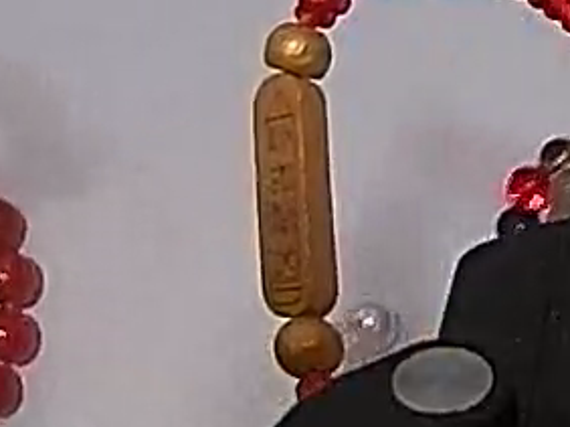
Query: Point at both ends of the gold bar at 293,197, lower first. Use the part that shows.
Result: 300,320 and 289,73
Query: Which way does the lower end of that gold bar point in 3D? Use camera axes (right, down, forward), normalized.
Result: x=0.03, y=0.99, z=-0.15
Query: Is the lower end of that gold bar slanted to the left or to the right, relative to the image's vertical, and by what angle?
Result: to the right by 3 deg
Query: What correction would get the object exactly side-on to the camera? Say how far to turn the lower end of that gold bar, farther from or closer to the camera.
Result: turn it farther from the camera by 10 deg
